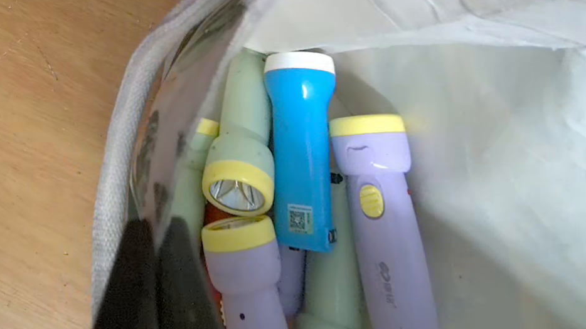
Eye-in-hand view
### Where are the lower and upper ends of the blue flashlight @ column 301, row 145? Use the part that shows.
column 304, row 250 and column 299, row 51

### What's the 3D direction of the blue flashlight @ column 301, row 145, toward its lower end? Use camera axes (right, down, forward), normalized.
(-0.03, 0.94, 0.34)

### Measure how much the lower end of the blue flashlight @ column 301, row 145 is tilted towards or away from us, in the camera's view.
Away by 18 degrees

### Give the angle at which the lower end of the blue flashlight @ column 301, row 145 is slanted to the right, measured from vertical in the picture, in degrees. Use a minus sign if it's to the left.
1

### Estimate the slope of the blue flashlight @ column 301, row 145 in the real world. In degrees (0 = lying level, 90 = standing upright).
23 degrees

